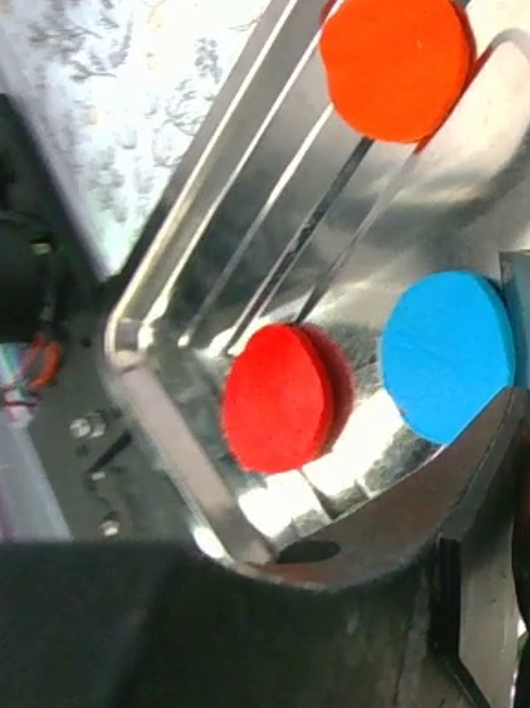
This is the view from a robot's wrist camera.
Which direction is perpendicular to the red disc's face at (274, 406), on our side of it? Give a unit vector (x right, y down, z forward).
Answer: [-0.78, 0.07, -0.62]
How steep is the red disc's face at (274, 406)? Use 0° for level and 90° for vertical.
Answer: 3 degrees
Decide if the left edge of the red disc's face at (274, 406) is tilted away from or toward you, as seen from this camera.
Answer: away
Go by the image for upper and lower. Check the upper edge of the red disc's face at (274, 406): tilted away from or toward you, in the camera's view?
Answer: toward
